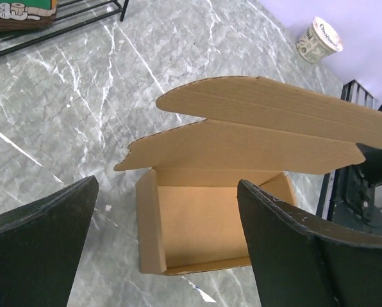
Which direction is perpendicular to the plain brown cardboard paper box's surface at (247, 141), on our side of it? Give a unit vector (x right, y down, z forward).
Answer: x=0.12, y=0.92, z=-0.37
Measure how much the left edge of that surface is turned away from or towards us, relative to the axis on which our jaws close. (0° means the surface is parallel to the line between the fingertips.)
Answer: Towards by 6 deg.
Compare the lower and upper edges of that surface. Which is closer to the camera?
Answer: Upper.
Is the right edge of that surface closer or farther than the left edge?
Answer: Farther.
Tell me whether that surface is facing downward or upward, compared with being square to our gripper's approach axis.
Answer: Down.
